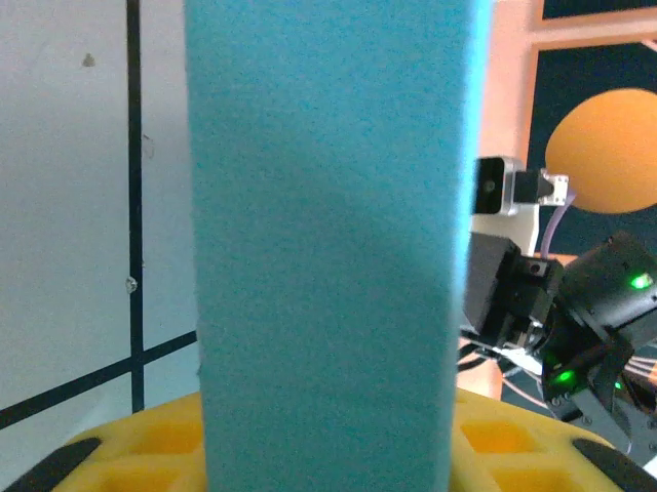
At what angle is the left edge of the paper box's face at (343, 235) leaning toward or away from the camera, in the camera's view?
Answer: Away by 3 degrees
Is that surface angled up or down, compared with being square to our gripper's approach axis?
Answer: Up
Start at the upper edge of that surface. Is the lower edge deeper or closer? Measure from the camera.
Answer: Deeper
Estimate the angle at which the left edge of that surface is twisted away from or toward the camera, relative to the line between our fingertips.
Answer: Away by 5 degrees
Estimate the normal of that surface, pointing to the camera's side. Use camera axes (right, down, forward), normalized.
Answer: (-0.09, 0.20, -0.98)
